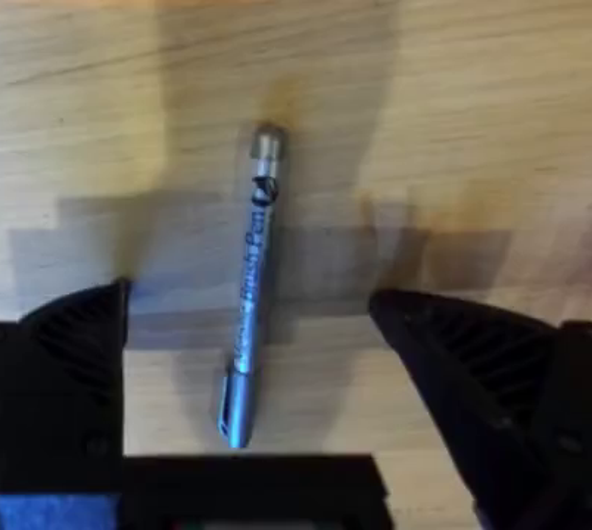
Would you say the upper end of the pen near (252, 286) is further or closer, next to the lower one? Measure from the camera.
Closer.

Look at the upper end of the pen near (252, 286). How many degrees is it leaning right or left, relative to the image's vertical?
Right by 7 degrees.

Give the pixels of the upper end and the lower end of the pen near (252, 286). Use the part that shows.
(273, 124) and (232, 448)

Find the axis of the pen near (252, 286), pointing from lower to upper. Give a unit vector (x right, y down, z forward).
[0.14, -0.85, -0.51]

